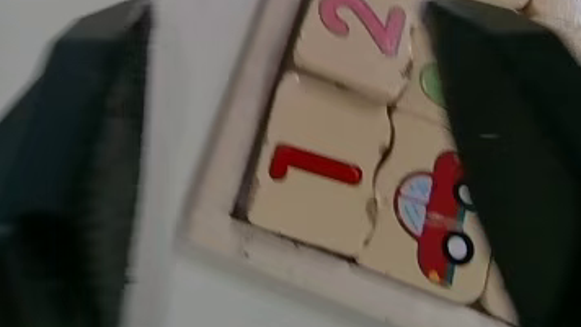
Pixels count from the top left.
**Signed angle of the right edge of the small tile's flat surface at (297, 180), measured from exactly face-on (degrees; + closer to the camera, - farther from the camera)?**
-7

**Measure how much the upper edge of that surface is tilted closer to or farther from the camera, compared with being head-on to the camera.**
6 deg farther

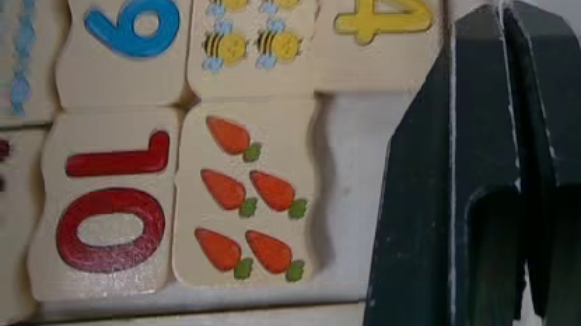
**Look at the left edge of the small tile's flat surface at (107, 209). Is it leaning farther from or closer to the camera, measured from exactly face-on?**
Farther

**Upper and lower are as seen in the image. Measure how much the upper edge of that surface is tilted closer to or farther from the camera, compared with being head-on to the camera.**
4 deg closer

